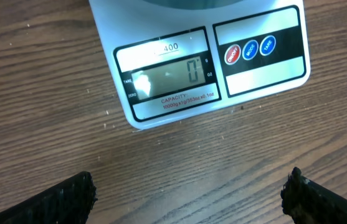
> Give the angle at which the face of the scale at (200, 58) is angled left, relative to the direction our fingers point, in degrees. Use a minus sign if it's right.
-8
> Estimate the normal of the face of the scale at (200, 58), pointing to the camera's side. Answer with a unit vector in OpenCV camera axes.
x=0.03, y=0.18, z=-0.98
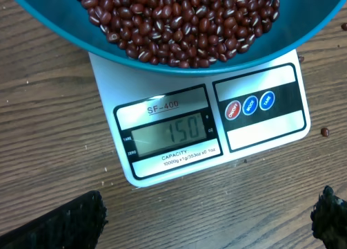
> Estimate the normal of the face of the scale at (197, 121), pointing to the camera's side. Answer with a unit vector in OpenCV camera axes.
x=-0.01, y=0.08, z=-1.00
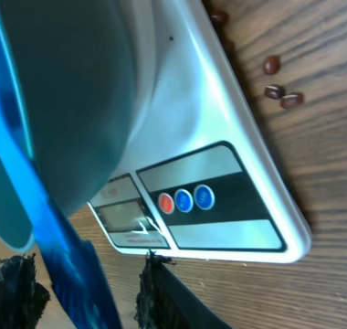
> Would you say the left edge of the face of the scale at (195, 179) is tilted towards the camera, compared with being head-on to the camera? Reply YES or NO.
NO
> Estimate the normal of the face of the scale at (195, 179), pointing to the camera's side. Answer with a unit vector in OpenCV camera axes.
x=-0.59, y=0.39, z=-0.71
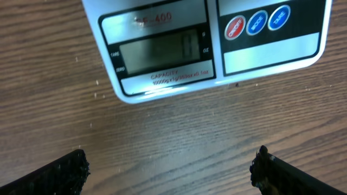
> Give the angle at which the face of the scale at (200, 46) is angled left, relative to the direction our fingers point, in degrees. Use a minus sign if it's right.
-3
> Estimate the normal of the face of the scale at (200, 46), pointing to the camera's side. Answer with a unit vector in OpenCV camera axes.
x=0.04, y=0.39, z=-0.92
